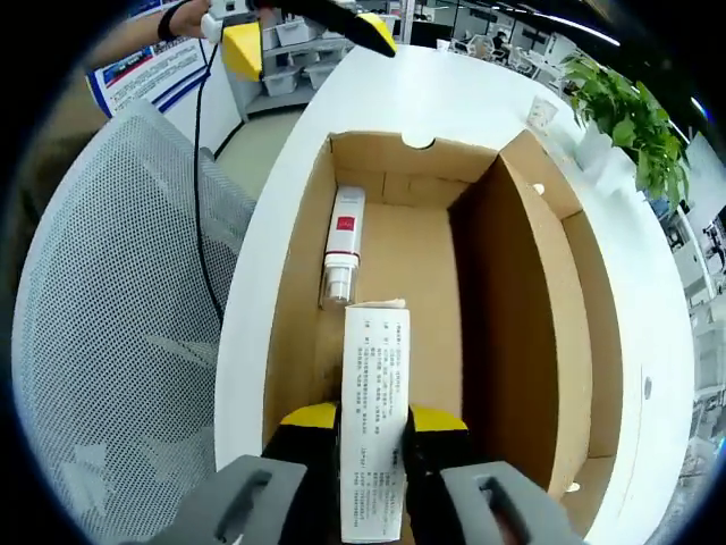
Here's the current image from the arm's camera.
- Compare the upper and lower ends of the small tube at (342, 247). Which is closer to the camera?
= The lower end.
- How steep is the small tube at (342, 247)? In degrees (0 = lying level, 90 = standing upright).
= 4°.
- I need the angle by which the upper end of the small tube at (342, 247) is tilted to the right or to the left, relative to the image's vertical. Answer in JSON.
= {"direction": "right", "degrees": 6}
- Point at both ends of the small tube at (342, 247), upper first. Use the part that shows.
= (350, 186) and (336, 309)
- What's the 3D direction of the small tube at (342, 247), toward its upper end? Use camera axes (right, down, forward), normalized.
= (0.06, -0.92, 0.38)
